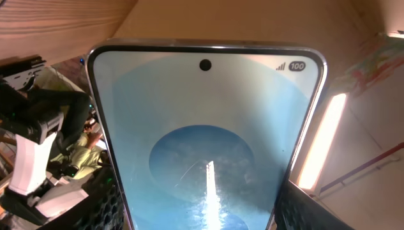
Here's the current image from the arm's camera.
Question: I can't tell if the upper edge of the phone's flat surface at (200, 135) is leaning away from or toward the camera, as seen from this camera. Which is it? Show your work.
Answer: Normal (right, down, forward): x=-0.02, y=0.47, z=-0.88
Result: Toward the camera.

